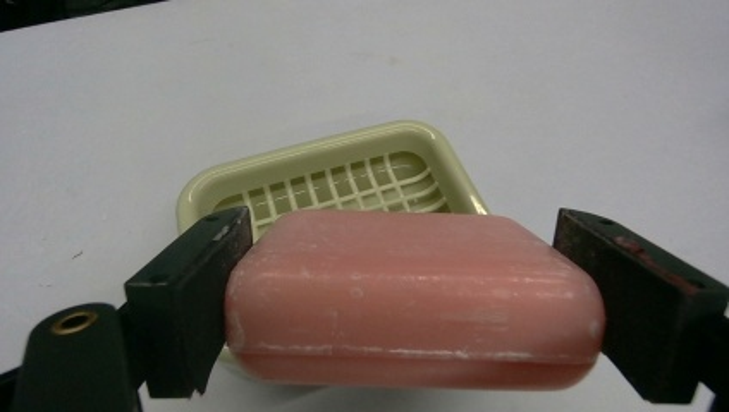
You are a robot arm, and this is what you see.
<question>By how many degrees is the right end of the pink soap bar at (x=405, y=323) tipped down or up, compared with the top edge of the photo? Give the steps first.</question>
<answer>Ends: right (x=604, y=318); left (x=223, y=326)
Result: Up by 1 deg.</answer>
